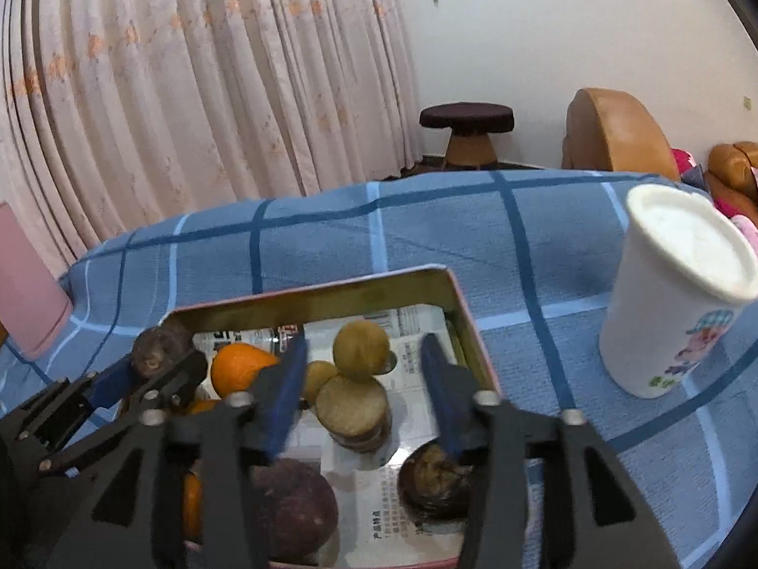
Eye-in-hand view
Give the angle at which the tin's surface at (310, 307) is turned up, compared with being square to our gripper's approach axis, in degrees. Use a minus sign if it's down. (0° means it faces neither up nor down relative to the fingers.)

-26

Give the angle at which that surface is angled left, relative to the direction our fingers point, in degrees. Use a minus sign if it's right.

-4

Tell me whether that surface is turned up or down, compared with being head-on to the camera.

Down.

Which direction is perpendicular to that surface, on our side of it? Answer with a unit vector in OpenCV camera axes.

x=0.10, y=0.70, z=-0.71

